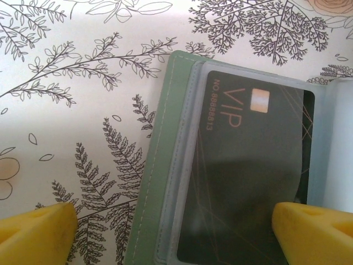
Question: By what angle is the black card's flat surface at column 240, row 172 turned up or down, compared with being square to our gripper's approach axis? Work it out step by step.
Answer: Normal (right, down, forward): [0.03, -0.19, -0.98]
Fingers: [0.01, -0.43, 0.90]
Result: up by 37°

